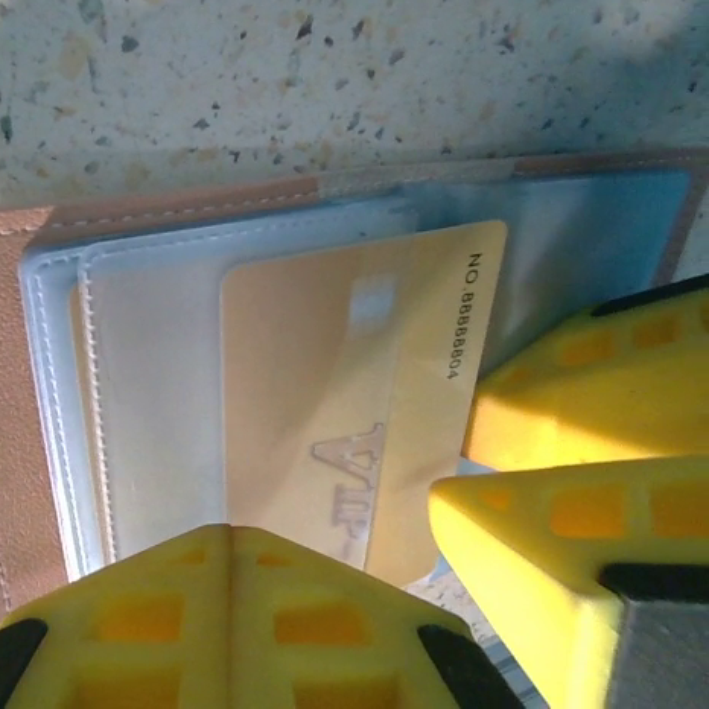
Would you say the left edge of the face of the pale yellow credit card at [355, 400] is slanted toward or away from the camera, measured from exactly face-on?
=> toward
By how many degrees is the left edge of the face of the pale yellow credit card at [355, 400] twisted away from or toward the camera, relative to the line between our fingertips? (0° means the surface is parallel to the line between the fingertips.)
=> 24 degrees toward
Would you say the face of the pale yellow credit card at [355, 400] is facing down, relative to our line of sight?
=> yes
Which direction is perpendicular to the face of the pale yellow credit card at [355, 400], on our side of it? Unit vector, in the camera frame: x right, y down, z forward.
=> [0.55, 0.41, -0.72]
